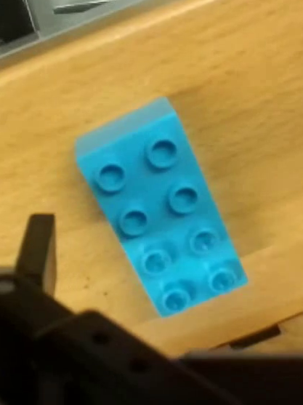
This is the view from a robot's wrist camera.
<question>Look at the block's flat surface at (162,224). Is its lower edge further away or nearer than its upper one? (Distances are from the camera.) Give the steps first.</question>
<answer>Normal (right, down, forward): x=0.10, y=0.38, z=-0.92
Result: Further away.</answer>
